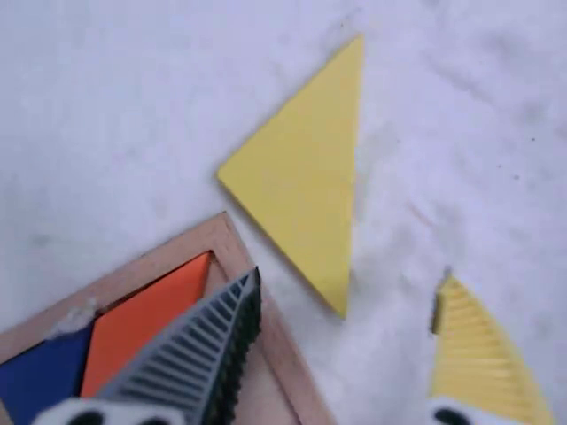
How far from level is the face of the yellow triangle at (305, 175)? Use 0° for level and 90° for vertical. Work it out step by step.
Normal (right, down, forward): (-0.05, 0.05, -1.00)
Up: (-0.07, 0.08, -0.99)
Result: 2°.
